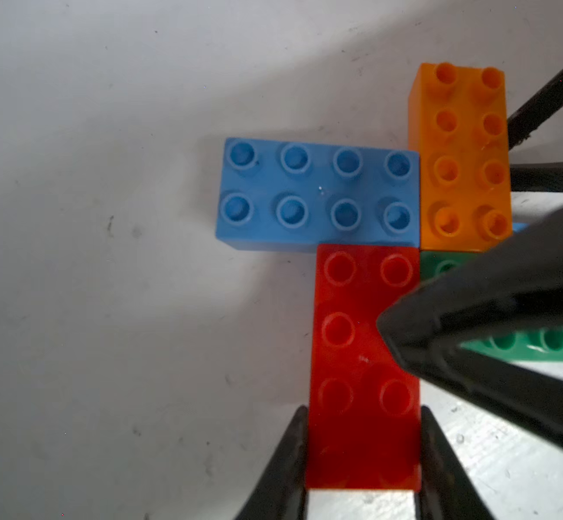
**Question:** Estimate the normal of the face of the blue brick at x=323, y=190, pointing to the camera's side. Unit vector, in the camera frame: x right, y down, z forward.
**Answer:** x=-0.19, y=-0.14, z=-0.97

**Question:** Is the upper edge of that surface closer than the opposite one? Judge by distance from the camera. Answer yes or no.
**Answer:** No.

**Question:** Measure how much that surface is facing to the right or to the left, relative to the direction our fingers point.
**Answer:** 5 deg right.

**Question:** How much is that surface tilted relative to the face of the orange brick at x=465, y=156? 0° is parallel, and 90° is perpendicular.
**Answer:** 3 deg.

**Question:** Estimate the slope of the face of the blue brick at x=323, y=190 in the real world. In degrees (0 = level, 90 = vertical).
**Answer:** 2 deg.

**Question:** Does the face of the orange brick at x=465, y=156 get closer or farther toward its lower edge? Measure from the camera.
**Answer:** Closer.

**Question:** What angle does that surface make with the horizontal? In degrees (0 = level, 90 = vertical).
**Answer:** 3 deg.

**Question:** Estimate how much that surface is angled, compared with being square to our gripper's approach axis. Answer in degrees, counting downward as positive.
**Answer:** -36

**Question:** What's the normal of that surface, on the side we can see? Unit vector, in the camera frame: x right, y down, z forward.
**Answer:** x=-0.14, y=-0.14, z=-0.98

